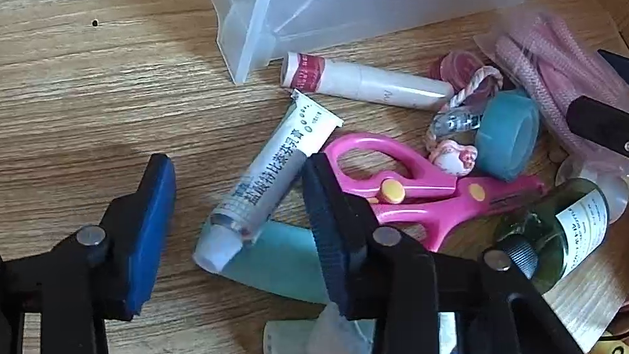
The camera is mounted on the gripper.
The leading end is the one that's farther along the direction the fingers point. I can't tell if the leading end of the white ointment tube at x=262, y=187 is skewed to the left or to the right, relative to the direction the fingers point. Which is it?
To the right
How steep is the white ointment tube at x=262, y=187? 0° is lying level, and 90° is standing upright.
0 degrees
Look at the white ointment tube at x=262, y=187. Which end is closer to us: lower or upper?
The lower end
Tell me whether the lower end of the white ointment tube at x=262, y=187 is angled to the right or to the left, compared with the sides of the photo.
To the left
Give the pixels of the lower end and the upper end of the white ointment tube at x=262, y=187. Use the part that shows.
x=201, y=267 and x=320, y=104
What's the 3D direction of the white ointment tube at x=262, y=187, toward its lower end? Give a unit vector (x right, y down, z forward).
[-0.48, 0.77, -0.43]
